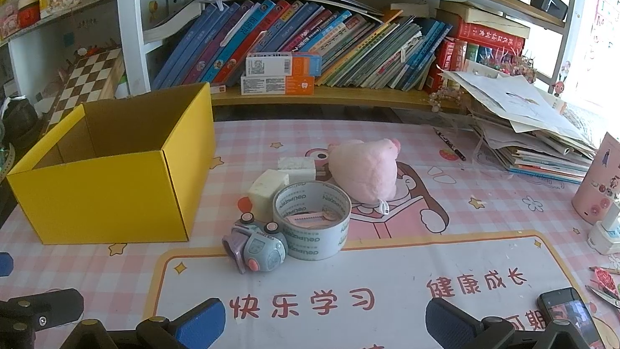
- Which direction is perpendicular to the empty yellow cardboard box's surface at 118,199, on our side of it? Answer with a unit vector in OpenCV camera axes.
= x=0.08, y=0.55, z=-0.83
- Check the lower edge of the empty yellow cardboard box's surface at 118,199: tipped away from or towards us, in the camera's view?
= Away
